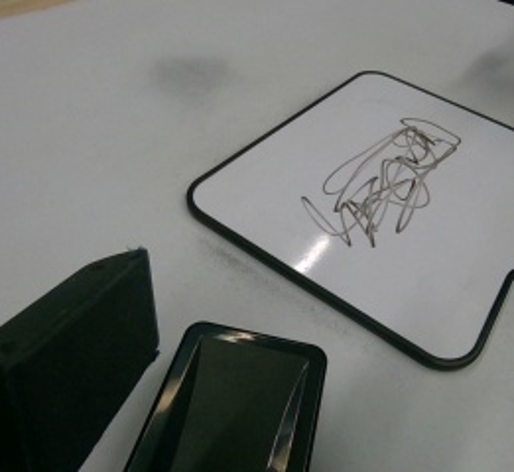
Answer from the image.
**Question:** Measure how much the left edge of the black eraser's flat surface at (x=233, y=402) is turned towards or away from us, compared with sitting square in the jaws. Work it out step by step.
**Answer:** Normal (right, down, forward): (0.02, -0.66, -0.75)
Line between the fingertips: (0.99, 0.00, -0.16)
Result: Towards by 8 degrees.

